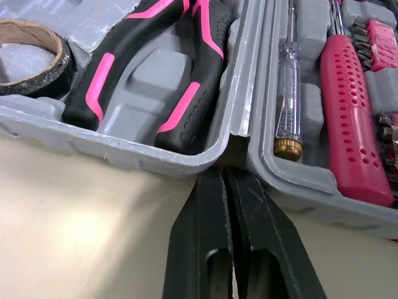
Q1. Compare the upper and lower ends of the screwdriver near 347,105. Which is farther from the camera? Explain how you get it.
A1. Ends: upper 330,0; lower 363,206
Axis, lower to upper (right, down, forward): (0.20, -0.83, 0.52)
Result: Upper

